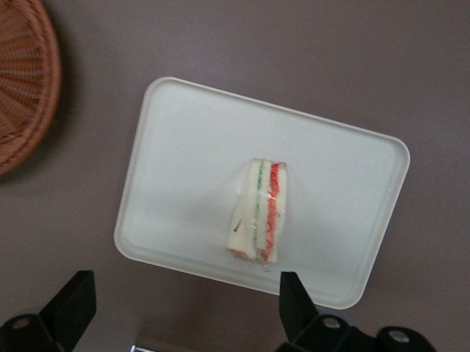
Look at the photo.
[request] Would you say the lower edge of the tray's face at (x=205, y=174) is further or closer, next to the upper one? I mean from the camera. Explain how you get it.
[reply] Normal (right, down, forward): x=0.06, y=0.16, z=-0.99
Result: further
